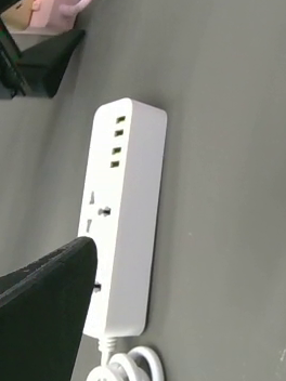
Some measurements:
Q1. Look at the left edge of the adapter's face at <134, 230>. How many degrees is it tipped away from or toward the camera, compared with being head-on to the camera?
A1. toward by 32°

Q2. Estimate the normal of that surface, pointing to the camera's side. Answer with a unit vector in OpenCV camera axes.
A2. x=0.54, y=-0.05, z=-0.84

